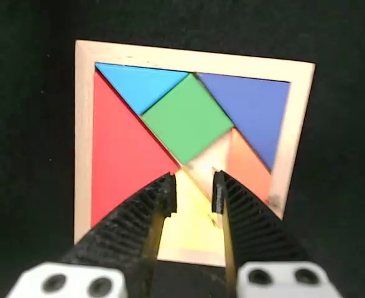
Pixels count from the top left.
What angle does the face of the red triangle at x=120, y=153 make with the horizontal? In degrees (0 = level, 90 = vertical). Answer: 1 degree
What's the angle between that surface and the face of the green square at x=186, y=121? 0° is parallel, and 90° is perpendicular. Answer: 2 degrees
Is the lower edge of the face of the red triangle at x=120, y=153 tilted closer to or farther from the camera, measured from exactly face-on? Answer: farther
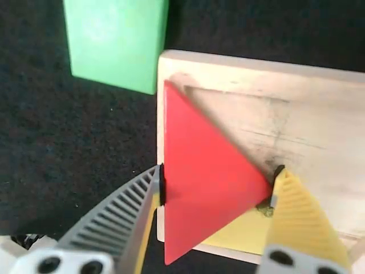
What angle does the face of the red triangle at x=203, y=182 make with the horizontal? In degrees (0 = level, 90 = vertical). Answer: 16 degrees
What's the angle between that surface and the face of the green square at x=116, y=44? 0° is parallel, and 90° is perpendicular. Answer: 16 degrees
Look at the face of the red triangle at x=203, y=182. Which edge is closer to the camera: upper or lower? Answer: upper
